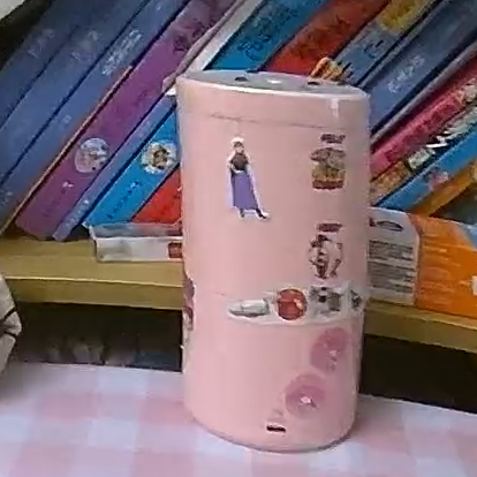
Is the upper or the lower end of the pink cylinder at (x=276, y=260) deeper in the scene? lower
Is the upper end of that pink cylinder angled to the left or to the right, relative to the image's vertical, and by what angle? right by 2°
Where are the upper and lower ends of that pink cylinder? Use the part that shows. (x=276, y=74) and (x=263, y=448)
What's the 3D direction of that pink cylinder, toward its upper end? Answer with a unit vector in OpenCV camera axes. x=0.05, y=-0.96, z=-0.28
